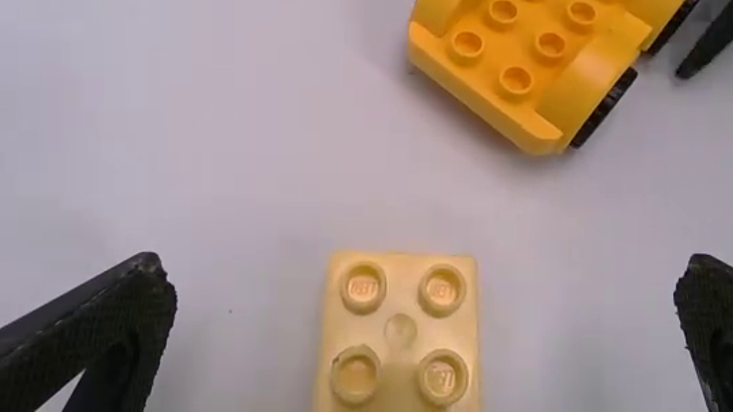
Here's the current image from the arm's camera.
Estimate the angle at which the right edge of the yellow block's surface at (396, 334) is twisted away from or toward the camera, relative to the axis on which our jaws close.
6 deg away

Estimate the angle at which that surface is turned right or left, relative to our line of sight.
3 deg right

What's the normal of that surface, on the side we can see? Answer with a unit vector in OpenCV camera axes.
[0.01, -0.34, -0.94]

